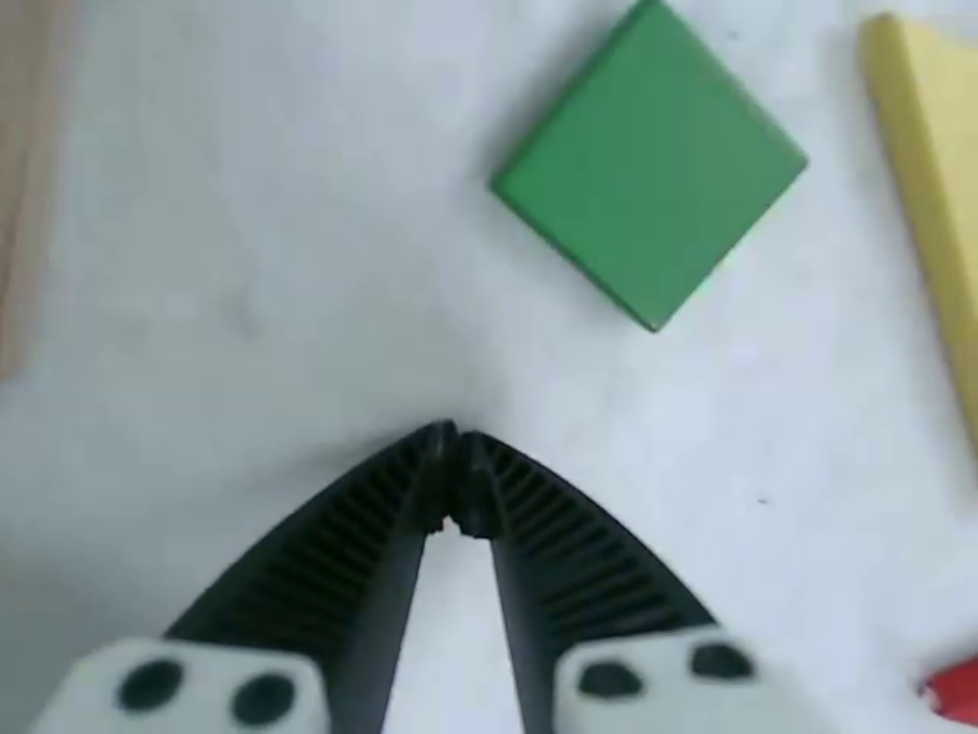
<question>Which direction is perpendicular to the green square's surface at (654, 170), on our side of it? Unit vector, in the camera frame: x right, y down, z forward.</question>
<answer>x=0.11, y=0.20, z=-0.97</answer>
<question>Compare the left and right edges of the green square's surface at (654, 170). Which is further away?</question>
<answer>right</answer>
